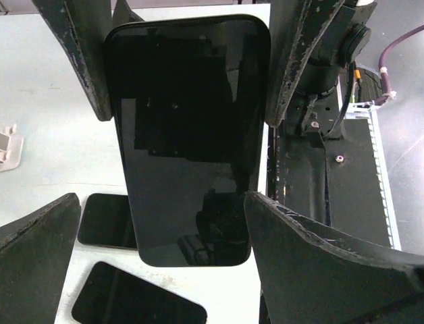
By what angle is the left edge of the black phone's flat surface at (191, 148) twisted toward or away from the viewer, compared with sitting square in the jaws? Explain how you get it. Normal (right, down, forward): [0.05, 0.47, -0.88]
Line between the fingertips: [0.99, 0.00, 0.17]
Result: 6° away from the viewer.
